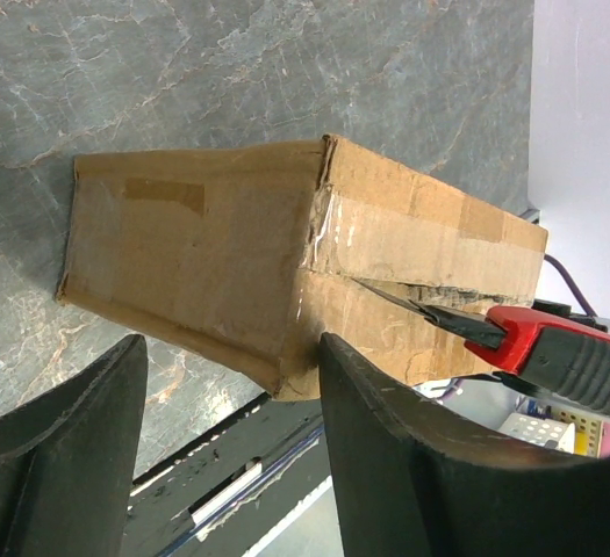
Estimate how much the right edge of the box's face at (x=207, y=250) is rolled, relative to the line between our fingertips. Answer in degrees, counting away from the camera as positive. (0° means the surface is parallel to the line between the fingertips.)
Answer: -49
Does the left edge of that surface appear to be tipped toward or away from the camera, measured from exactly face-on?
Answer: Away
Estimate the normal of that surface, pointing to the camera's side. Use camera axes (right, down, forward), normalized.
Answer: x=-0.66, y=-0.06, z=-0.75
